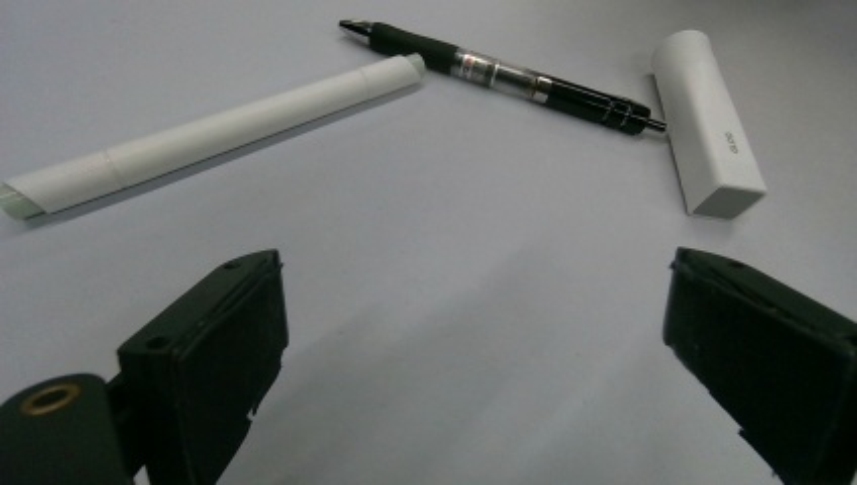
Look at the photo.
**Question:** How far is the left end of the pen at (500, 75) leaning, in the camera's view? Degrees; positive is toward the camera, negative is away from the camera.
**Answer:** -2

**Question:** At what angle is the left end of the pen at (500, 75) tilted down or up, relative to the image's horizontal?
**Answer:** 18° up.

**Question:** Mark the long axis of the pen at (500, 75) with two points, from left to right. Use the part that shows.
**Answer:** (340, 23) and (664, 129)

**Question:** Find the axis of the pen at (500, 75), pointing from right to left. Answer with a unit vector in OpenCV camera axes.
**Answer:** [-0.94, -0.33, 0.07]

